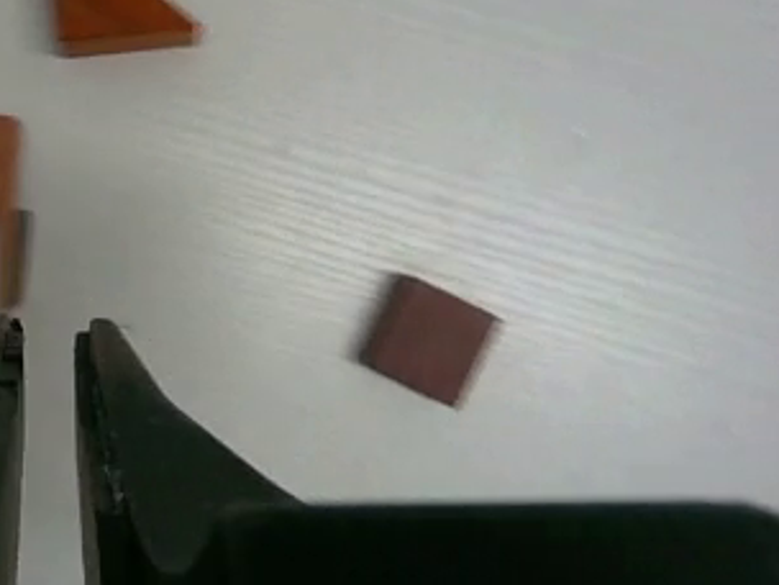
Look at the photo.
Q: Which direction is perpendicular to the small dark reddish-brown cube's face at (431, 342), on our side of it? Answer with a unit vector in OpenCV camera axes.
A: (0.15, 0.04, -0.99)
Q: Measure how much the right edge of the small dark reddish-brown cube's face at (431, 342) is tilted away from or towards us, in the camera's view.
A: away from us by 11°
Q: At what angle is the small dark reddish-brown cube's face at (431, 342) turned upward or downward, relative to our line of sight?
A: downward by 5°
